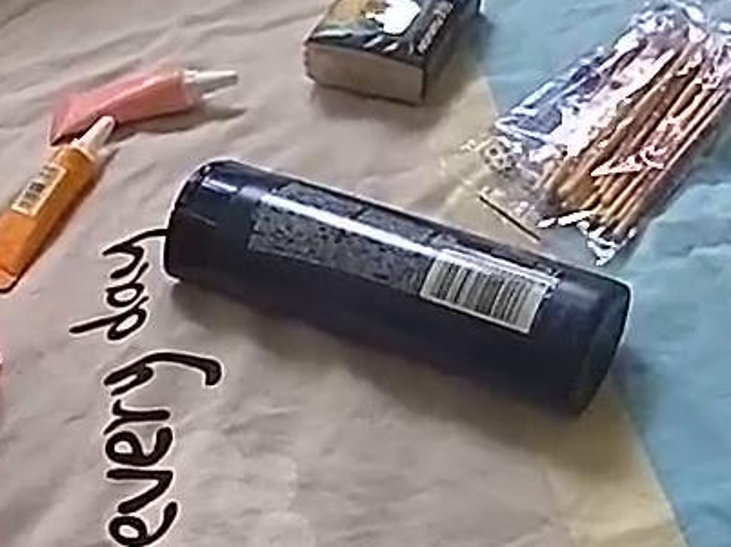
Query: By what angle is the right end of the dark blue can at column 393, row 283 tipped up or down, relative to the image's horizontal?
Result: Down by 20 degrees
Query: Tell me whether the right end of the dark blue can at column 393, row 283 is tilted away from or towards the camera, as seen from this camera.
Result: Towards the camera
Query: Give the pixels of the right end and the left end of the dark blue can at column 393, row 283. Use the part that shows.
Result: column 611, row 366 and column 174, row 204
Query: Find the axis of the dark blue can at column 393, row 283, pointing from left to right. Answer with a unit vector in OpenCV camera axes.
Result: (0.84, 0.31, -0.44)
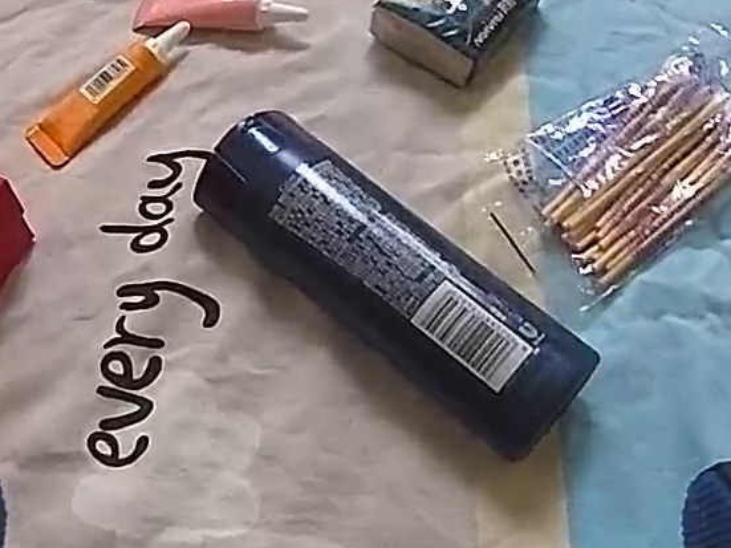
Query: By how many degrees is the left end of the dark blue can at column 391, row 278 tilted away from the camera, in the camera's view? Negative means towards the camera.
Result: 19
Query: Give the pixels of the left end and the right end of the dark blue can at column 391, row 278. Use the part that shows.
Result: column 224, row 136 and column 557, row 419
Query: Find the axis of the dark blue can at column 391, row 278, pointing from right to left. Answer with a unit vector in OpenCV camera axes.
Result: (-0.72, -0.61, 0.33)
